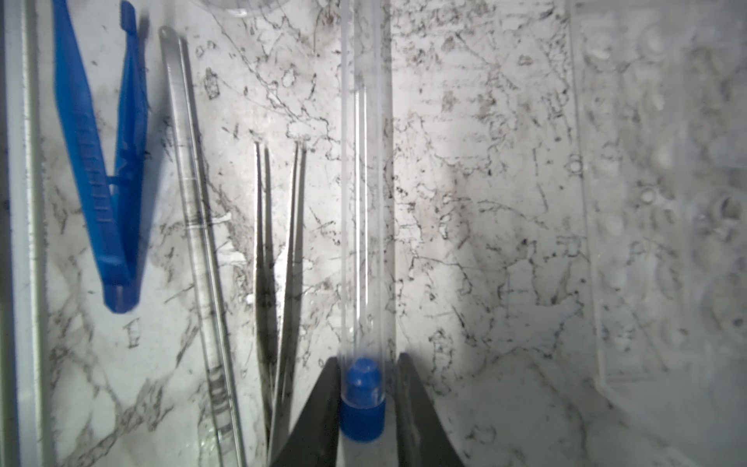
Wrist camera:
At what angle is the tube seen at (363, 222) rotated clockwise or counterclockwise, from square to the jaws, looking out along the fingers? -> 0 degrees
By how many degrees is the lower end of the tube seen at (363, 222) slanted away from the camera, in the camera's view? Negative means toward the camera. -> -4
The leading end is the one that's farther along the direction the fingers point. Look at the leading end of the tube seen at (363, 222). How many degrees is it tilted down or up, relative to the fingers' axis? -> up by 61 degrees
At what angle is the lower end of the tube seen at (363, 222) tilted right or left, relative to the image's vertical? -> 0 degrees
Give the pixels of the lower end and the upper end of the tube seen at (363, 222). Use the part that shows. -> (364, 441) and (361, 0)
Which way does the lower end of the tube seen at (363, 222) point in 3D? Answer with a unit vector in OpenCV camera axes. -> x=0.01, y=1.00, z=0.00
